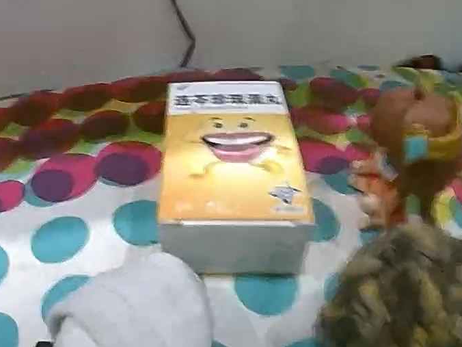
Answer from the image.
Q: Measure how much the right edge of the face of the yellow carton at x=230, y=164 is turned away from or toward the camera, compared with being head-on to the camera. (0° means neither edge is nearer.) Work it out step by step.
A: Normal (right, down, forward): (0.02, -0.73, -0.68)
Result: Away by 2 deg.
